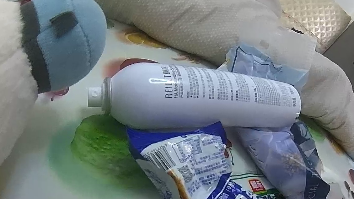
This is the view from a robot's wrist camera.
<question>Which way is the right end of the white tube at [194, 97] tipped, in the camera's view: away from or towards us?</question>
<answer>away</answer>
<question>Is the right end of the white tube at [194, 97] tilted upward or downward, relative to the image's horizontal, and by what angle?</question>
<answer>down by 3 degrees</answer>
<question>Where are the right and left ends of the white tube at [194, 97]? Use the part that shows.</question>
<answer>[300, 108] and [88, 96]</answer>
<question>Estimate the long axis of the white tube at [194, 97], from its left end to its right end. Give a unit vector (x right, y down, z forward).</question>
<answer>(0.91, 0.04, 0.41)</answer>
